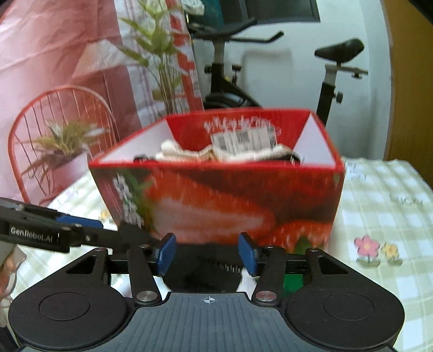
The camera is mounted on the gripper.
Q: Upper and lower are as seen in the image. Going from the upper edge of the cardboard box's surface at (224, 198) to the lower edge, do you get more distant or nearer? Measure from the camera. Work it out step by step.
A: Normal (right, down, forward): (-0.31, 0.50, -0.81)
Result: more distant
